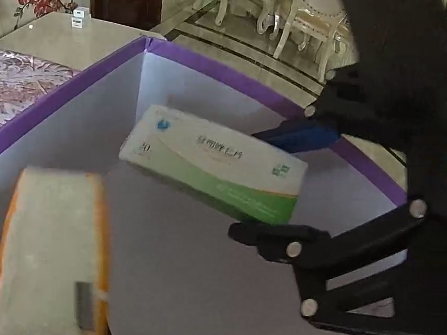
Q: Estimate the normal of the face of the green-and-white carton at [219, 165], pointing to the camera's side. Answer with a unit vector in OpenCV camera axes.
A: [0.06, -0.54, -0.84]
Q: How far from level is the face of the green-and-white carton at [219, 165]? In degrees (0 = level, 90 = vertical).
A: 21 deg.
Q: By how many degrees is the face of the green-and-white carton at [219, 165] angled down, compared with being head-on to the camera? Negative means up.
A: -33
